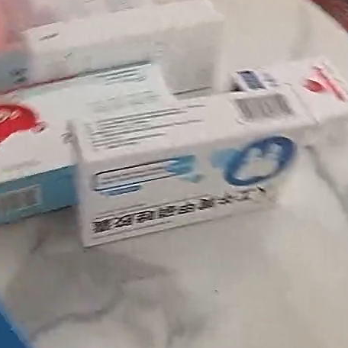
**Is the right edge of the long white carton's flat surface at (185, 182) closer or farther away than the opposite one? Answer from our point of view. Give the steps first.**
Normal (right, down, forward): x=0.33, y=0.77, z=-0.55
Result: farther away

